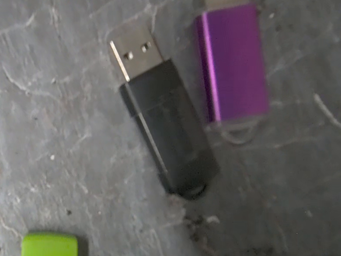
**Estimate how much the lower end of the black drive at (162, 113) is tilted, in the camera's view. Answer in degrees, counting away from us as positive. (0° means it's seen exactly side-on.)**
-3

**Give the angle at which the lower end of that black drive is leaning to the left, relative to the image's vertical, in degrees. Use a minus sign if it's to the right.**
-24

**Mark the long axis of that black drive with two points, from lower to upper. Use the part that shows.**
(200, 197) and (124, 28)

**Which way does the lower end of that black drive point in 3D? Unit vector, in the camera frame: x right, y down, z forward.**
(0.42, 0.91, 0.00)

